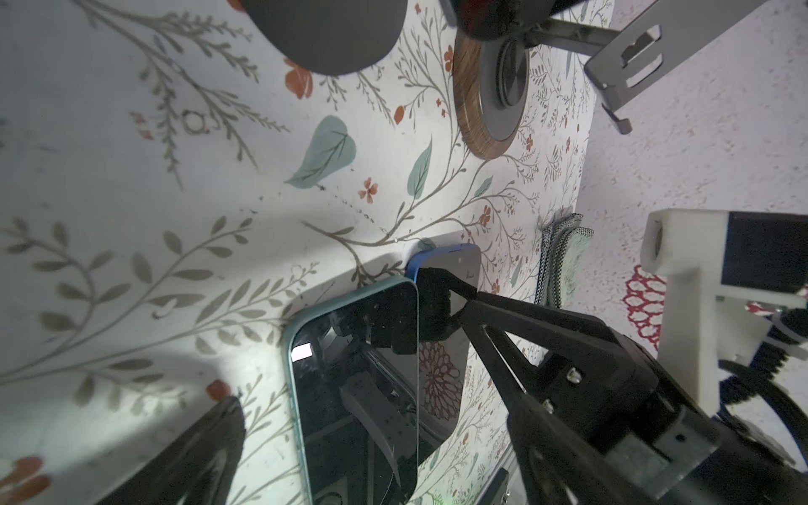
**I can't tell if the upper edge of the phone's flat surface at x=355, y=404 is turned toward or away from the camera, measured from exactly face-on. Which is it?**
Toward the camera

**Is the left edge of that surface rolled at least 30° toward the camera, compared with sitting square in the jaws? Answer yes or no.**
Yes

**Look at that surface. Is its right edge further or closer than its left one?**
Further

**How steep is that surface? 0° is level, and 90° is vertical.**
2°

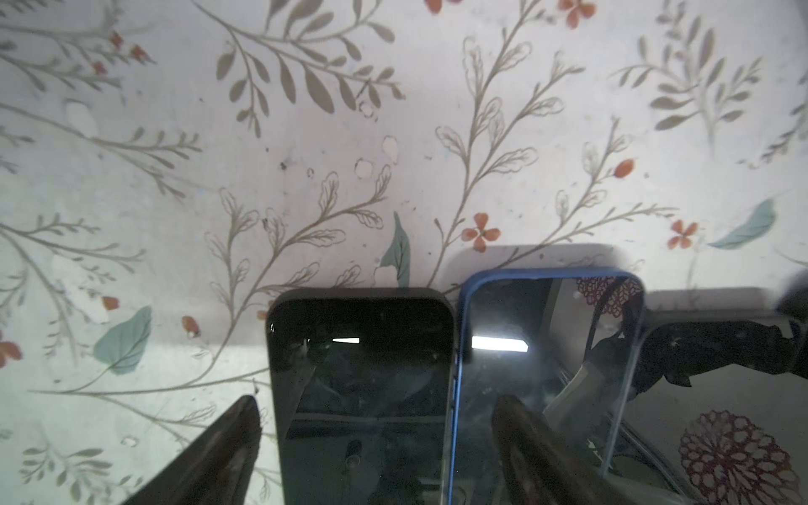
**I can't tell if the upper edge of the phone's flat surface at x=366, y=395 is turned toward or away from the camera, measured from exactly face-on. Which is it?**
Toward the camera

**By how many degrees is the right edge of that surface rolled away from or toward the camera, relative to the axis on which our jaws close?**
2° away from the camera

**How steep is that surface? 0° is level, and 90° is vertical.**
3°

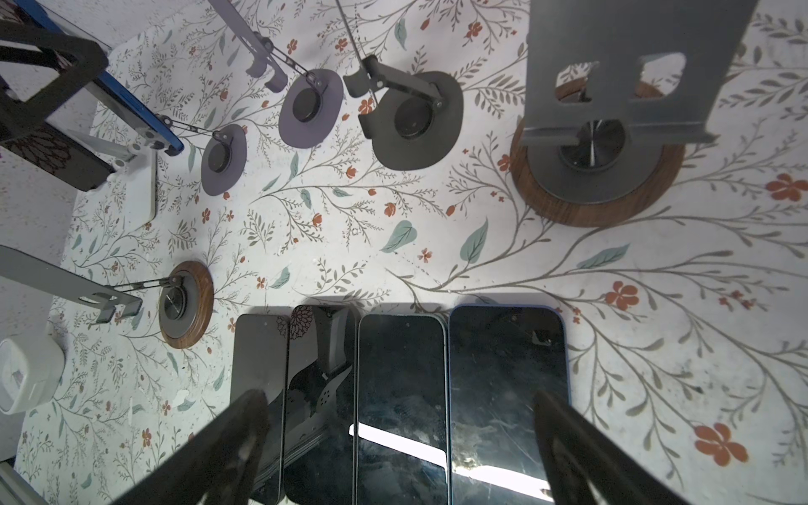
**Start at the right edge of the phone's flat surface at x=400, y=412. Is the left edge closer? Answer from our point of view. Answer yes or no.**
No

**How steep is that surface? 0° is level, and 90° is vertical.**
2°

